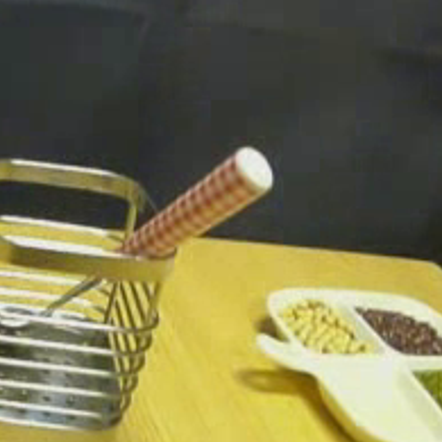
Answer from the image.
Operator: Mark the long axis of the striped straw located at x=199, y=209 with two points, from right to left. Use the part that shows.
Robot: x=268, y=162 and x=128, y=255
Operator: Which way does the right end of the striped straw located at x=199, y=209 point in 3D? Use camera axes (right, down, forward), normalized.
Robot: x=0.60, y=-0.39, z=-0.69
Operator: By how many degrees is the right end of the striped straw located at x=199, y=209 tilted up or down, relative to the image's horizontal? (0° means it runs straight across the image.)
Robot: up by 34 degrees
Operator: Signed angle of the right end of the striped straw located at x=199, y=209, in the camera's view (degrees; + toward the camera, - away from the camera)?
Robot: 46
